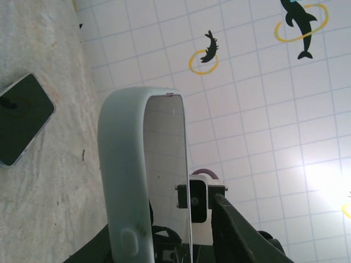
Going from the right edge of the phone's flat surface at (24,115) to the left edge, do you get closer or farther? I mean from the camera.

Closer.

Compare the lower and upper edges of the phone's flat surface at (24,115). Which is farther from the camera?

Upper.

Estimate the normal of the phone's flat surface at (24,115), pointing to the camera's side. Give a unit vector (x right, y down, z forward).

[0.97, -0.21, -0.11]

